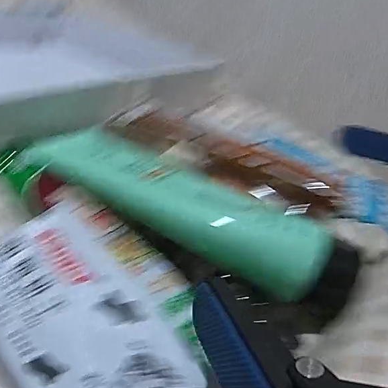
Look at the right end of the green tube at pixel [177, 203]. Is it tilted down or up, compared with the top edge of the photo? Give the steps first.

Ends: right [320, 278]; left [31, 130]
Result: Down.

